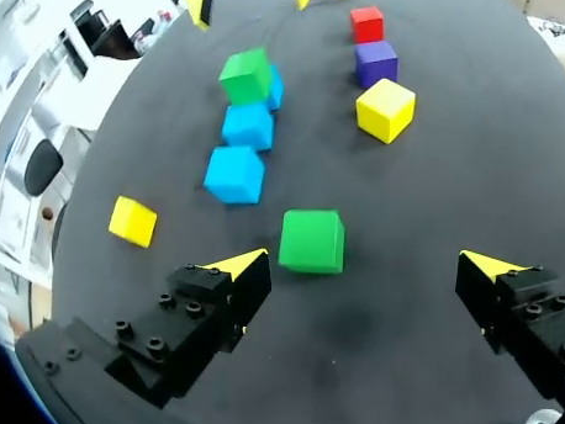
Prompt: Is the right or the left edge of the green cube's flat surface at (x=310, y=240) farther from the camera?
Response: the left edge

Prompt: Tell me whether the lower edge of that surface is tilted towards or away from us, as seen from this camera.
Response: towards us

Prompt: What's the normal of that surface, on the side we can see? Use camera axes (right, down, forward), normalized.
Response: (-0.33, -0.33, -0.88)

